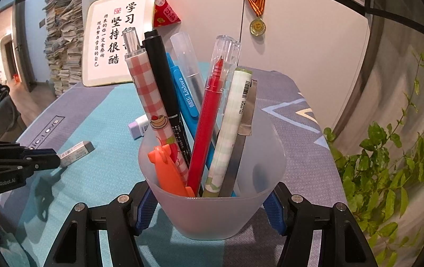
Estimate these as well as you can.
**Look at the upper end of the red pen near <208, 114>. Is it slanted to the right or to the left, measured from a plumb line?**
To the right

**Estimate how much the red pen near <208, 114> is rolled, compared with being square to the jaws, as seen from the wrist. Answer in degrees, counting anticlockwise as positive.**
-13

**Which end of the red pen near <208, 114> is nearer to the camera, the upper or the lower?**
The upper end

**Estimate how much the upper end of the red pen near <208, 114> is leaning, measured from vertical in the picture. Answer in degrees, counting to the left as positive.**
-13

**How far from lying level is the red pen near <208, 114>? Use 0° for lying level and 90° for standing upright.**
60 degrees

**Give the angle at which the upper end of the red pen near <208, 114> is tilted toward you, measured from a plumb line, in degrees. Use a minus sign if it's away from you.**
-29

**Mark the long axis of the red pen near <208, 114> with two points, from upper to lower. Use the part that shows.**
<226, 36> and <191, 193>

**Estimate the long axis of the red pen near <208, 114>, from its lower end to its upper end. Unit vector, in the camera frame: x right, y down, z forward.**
[0.22, -0.95, -0.24]

